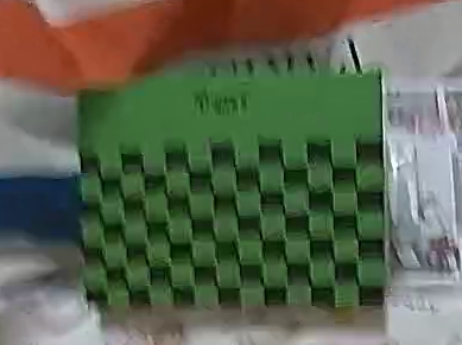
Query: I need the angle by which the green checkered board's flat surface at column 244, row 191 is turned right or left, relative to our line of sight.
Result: 9 deg left
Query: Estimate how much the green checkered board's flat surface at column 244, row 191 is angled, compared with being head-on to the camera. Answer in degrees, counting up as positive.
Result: -1
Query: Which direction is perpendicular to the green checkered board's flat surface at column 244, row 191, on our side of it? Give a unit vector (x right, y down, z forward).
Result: (-0.18, -0.01, -0.98)
